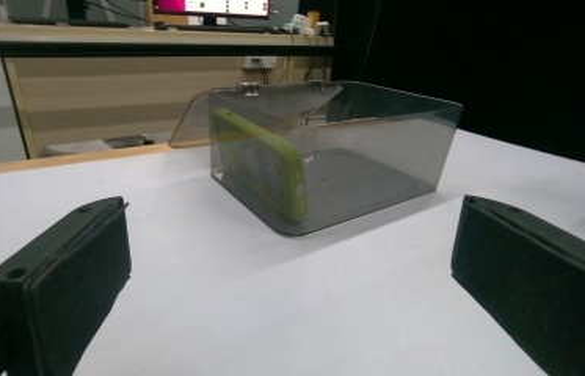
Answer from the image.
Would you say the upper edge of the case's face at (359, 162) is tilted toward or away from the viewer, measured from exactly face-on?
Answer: Toward.
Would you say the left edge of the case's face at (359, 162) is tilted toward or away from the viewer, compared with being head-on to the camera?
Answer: Toward.
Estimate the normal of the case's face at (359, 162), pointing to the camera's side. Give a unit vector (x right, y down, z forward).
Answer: [0.59, 0.41, -0.69]
